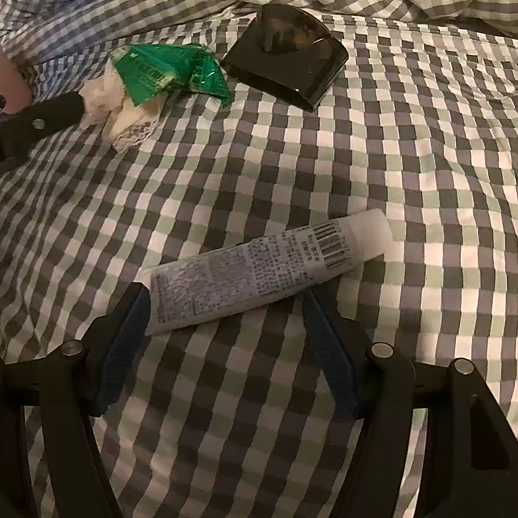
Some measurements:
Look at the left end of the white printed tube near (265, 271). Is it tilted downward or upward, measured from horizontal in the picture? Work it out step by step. Ends: left (137, 308); right (389, 225)
Result: Down
